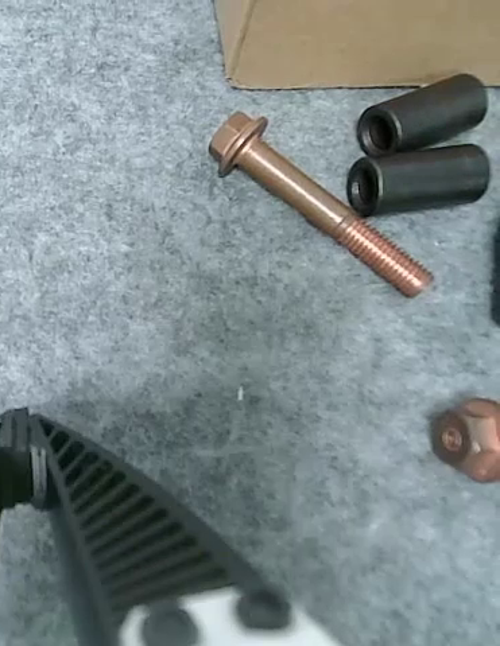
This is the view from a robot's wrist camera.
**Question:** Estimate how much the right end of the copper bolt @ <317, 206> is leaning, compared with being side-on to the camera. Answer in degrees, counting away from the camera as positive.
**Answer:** -4

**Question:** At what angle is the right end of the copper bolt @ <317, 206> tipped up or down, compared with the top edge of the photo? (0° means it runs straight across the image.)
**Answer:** down by 38 deg

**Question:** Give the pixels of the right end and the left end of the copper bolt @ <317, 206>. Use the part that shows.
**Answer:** <423, 289> and <219, 128>

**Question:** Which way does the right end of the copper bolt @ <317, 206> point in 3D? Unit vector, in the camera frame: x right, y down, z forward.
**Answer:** (0.74, 0.68, -0.02)

